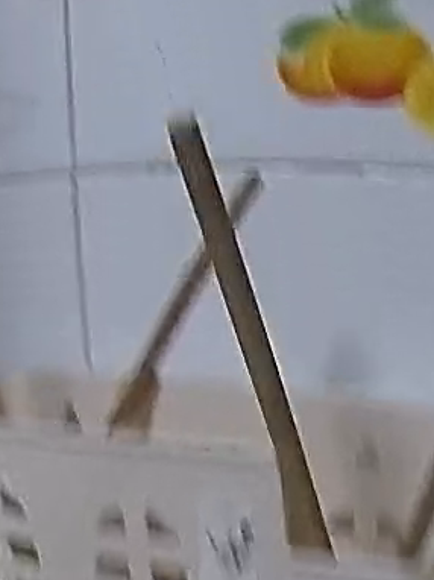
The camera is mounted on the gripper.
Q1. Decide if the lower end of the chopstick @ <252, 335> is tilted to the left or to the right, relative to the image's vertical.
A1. to the right

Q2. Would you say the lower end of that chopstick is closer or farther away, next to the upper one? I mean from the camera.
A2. farther away

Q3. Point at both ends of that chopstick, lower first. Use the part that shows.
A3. <320, 557> and <179, 118>

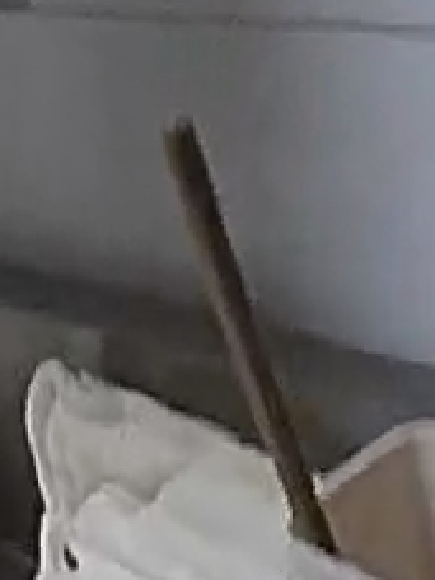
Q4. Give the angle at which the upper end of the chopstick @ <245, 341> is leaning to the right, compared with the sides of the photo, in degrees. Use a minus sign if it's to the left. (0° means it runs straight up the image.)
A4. -19

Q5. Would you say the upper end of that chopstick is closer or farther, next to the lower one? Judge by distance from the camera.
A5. closer

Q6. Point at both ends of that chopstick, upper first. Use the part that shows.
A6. <171, 121> and <325, 559>

